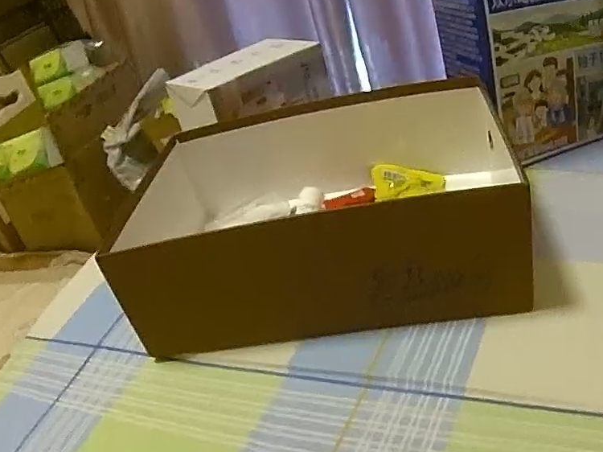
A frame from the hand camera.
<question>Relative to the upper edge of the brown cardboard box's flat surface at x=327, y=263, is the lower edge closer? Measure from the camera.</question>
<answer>No</answer>
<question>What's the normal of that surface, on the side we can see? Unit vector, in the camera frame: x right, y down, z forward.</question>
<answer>(-0.10, 0.53, -0.84)</answer>
